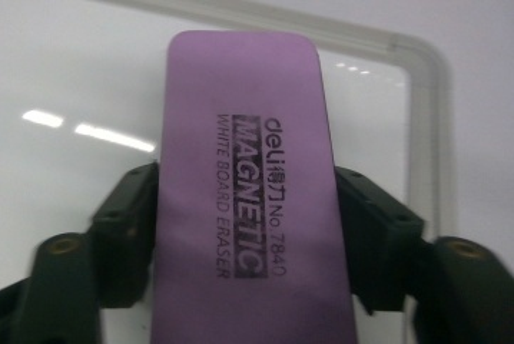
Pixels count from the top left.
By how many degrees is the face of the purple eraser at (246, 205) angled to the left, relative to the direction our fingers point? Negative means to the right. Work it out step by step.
Normal (right, down, forward): (0.19, -0.23, -0.95)
Fingers: (-0.15, -0.31, 0.94)
Result: -2
